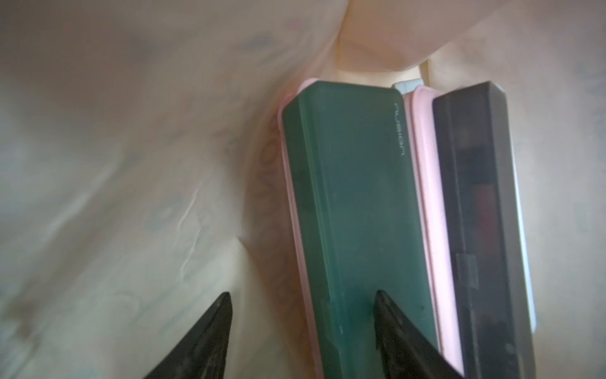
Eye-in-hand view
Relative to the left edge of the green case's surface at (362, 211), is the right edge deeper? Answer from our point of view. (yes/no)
yes

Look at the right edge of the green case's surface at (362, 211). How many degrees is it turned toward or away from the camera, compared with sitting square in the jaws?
26° away from the camera

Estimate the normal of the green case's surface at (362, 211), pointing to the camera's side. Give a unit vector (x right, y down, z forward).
x=0.45, y=-0.06, z=-0.89

